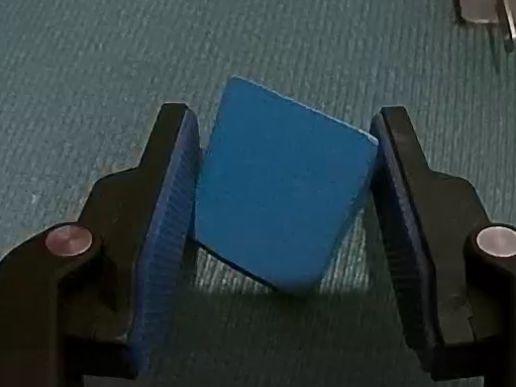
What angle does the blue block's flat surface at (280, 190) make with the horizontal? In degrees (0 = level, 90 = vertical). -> 31°
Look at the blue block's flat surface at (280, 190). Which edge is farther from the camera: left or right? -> Left
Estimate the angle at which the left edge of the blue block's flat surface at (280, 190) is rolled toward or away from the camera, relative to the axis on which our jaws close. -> Away by 18°
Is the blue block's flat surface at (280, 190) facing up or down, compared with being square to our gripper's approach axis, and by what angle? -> Up by 30°
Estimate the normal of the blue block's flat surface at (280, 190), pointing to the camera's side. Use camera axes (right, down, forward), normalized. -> (-0.32, 0.12, -0.94)
